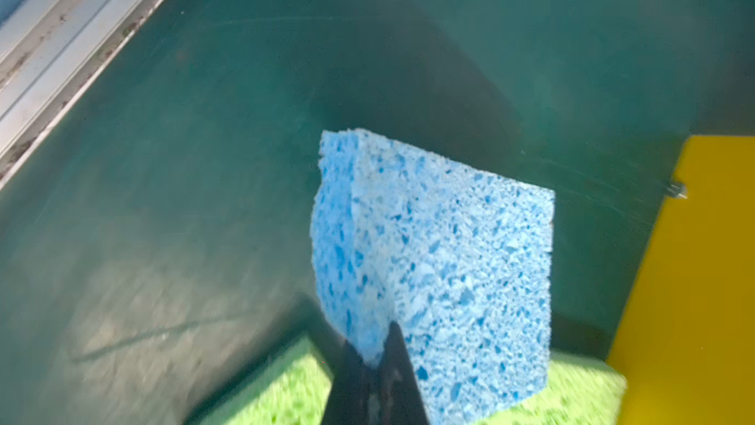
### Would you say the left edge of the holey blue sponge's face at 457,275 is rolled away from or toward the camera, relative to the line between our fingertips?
Toward the camera

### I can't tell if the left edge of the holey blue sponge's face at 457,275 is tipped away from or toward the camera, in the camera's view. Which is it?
Toward the camera

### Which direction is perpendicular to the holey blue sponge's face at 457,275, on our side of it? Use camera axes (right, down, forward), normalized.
x=0.59, y=0.02, z=-0.81

